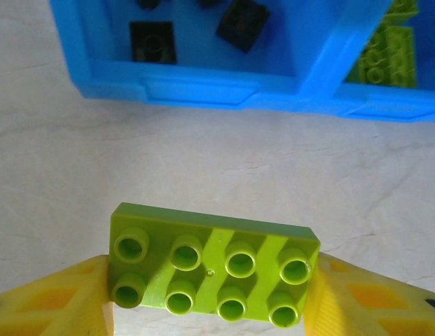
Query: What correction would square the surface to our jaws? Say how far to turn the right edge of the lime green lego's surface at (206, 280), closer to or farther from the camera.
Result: 0 degrees
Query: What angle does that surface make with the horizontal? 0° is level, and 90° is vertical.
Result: 18 degrees
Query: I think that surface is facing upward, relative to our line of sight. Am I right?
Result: nope
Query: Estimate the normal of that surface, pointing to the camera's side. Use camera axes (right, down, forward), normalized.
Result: [0.04, 0.18, -0.98]
